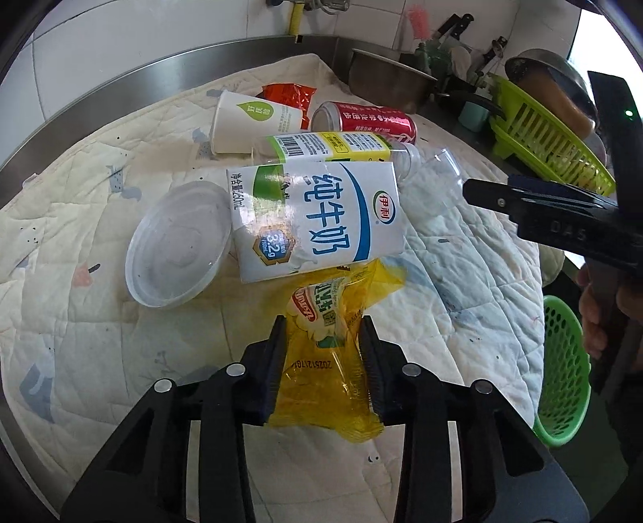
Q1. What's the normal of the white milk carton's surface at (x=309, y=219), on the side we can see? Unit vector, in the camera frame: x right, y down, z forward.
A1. (0.34, 0.06, -0.94)

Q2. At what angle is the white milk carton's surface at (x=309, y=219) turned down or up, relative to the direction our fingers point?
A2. 12 deg up.

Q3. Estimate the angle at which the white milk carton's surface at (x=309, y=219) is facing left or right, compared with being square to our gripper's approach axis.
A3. 20 deg right.

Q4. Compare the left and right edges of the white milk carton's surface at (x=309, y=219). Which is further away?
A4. Right.

